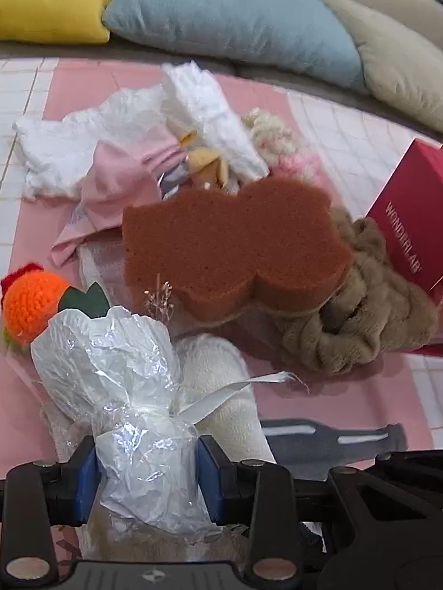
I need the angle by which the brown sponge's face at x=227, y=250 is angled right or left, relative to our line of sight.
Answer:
3° left
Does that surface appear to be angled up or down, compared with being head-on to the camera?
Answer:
up
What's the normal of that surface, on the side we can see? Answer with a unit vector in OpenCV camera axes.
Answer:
(-0.06, -0.35, -0.94)
